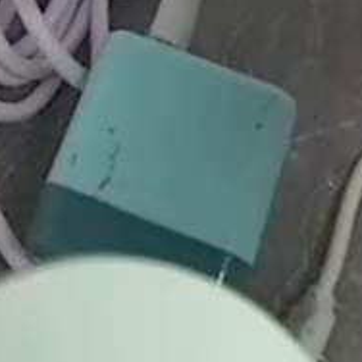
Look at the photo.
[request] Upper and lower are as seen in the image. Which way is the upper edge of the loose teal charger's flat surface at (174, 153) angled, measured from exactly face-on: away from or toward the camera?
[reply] away
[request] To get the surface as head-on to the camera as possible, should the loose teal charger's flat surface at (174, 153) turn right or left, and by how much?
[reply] turn it 2° left
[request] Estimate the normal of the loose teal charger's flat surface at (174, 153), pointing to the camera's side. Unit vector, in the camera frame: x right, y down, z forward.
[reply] x=0.04, y=-0.36, z=-0.93
